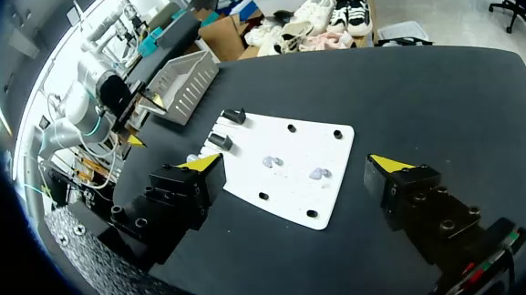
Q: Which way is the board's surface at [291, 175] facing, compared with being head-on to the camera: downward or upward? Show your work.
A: Normal (right, down, forward): x=-0.51, y=-0.40, z=-0.76
Result: up
